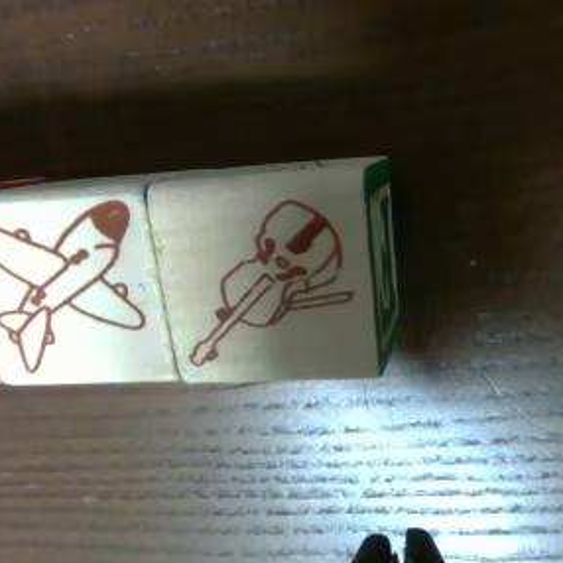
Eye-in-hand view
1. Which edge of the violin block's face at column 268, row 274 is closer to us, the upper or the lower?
upper
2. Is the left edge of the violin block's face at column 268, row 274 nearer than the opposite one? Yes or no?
no
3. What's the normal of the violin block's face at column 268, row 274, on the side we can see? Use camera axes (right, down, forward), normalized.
(-0.28, 0.22, -0.93)
